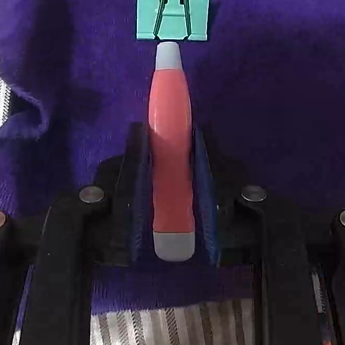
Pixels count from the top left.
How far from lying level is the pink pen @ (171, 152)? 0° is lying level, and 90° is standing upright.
5°
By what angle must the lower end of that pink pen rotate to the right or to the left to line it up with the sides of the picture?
Turn it to the left by 1°
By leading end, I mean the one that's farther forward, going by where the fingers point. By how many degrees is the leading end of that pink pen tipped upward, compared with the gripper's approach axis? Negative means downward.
47
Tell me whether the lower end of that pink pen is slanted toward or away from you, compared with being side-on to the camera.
Toward me
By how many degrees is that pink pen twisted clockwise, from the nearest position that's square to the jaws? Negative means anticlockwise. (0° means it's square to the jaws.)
-2
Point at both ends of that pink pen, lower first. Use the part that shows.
(173, 261) and (168, 42)
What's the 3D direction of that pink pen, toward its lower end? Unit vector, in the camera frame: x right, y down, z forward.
[0.03, 0.99, -0.10]
